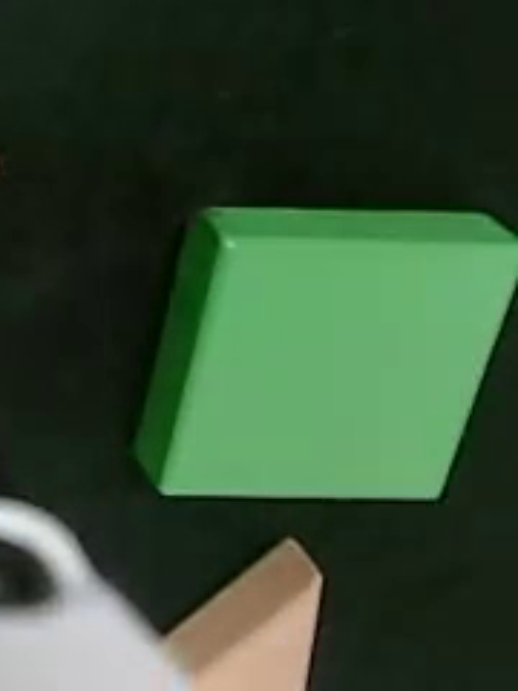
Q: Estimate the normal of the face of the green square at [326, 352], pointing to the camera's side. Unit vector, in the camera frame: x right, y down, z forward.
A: x=0.43, y=0.55, z=-0.71
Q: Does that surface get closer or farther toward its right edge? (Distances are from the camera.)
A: farther
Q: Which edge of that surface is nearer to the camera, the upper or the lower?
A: upper
